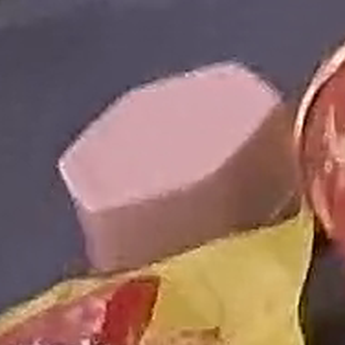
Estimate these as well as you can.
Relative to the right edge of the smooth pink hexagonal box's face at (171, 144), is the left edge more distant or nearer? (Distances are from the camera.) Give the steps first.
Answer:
Normal (right, down, forward): [-0.37, -0.78, -0.50]
Result: More distant
